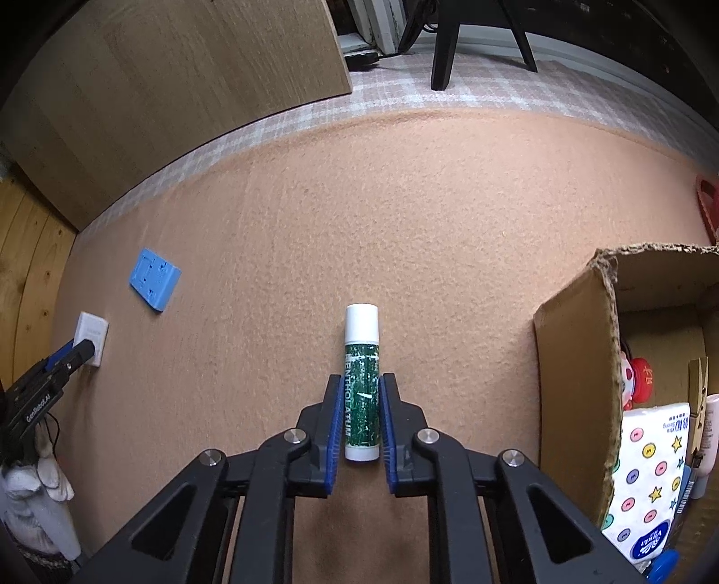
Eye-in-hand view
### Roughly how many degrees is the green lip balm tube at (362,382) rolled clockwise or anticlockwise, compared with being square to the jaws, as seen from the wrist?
clockwise by 1°

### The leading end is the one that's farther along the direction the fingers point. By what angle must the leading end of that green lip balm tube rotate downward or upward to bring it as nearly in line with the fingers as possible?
turn it downward by 60°

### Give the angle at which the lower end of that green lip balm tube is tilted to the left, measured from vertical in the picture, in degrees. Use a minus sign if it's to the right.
1

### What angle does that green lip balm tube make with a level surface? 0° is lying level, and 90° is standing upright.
0°

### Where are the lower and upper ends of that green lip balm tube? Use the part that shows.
(361,461) and (363,303)

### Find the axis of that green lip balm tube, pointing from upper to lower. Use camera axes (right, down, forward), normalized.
(-0.02, 0.94, -0.33)

